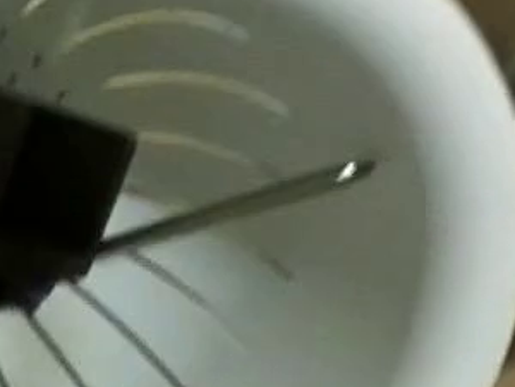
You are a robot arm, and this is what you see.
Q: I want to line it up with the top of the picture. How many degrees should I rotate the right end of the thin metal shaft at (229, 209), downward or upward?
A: Turn it downward by 17°.
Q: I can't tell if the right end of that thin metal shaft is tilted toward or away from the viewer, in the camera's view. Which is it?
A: Toward the viewer.
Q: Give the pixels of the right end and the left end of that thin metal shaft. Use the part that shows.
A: (375, 164) and (94, 251)
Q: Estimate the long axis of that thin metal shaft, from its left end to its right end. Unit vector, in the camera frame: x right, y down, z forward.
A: (0.91, -0.27, -0.32)
